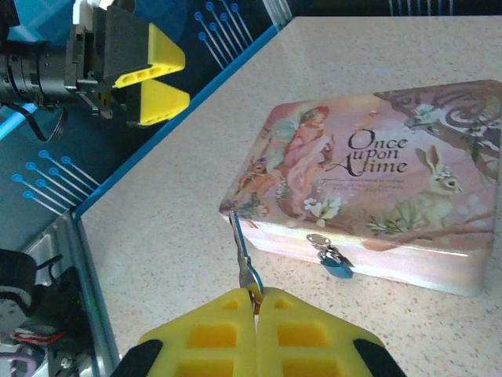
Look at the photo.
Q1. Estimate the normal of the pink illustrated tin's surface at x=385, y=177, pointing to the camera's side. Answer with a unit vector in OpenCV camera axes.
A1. (-0.47, -0.58, -0.66)

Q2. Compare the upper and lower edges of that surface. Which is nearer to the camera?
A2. lower

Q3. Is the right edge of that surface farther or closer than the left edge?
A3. closer

